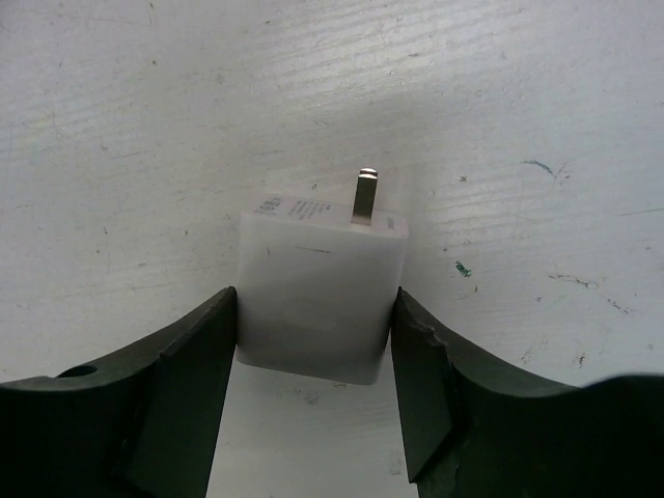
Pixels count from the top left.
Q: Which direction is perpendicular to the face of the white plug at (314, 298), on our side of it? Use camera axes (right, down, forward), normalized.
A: x=-0.10, y=0.32, z=-0.94
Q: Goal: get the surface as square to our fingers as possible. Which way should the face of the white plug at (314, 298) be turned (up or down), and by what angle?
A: Turn it 31° down
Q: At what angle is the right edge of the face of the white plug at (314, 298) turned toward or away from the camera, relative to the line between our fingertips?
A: 6° toward
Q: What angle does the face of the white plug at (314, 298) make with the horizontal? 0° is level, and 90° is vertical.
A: 1°
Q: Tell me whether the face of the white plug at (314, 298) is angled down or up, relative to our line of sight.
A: Down
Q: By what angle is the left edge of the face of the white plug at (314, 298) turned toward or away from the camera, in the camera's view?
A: 9° away
